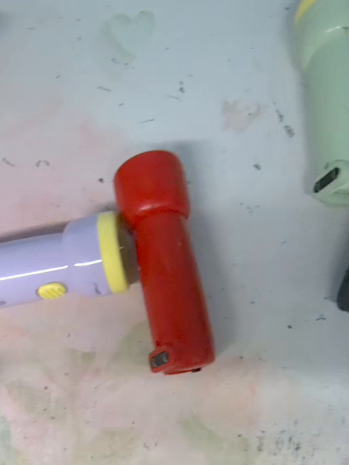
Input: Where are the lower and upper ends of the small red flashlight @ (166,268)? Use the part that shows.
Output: (190,372) and (140,154)
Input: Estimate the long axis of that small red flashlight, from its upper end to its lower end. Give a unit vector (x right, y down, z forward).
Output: x=0.25, y=0.90, z=-0.36
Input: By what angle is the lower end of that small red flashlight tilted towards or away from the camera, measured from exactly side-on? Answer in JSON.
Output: {"direction": "towards", "degrees": 18}
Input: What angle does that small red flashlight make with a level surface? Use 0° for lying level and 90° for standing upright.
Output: 3°.
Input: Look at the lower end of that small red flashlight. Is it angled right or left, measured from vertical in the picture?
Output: Right.
